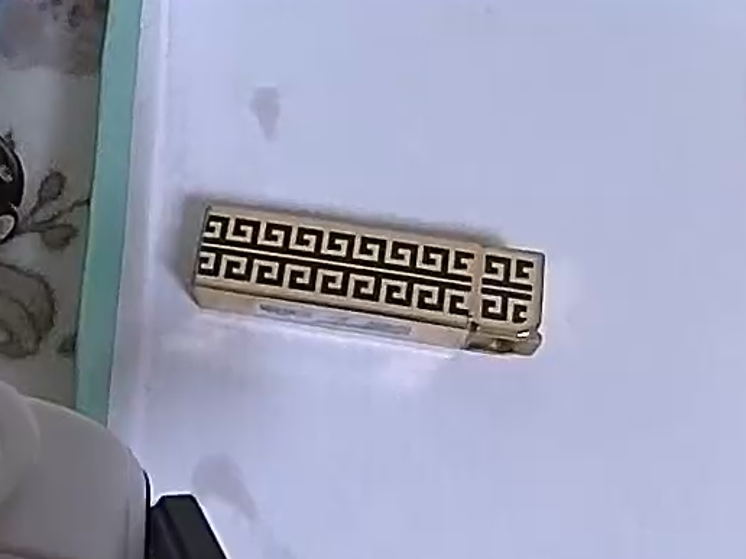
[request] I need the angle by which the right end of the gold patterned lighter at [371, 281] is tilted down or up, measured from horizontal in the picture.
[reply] 11 deg down.
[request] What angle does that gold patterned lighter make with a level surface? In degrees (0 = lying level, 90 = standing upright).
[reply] 1 deg.
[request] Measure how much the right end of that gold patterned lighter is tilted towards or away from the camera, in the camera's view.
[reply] 1 deg towards the camera.
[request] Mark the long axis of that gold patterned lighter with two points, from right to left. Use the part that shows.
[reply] [546, 317] and [193, 246]
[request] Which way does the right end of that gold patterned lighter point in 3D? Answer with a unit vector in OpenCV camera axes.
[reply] [0.98, 0.19, -0.01]
